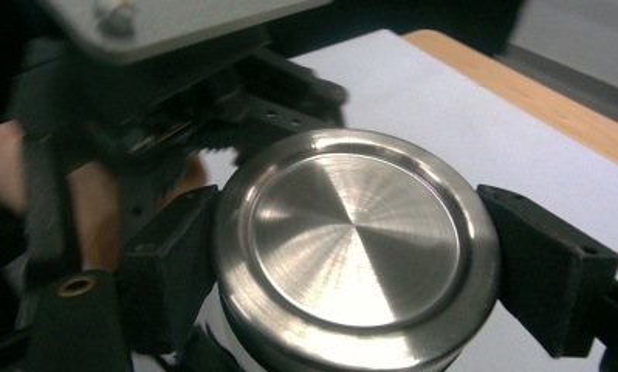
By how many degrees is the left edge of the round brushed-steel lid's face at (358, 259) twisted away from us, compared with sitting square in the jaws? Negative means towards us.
-3
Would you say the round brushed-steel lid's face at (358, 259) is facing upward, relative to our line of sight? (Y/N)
Y
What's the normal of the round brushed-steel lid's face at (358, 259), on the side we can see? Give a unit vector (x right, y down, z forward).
(0.05, -0.52, -0.85)
